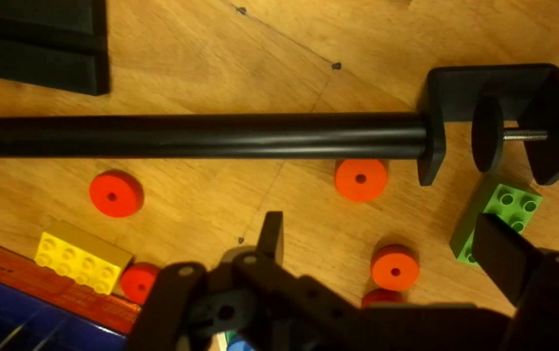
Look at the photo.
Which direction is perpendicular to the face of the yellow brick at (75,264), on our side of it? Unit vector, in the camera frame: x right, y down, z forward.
(-0.12, 0.32, -0.94)
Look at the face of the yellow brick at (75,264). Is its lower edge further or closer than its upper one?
Further
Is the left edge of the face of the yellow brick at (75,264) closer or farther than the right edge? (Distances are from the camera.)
Farther
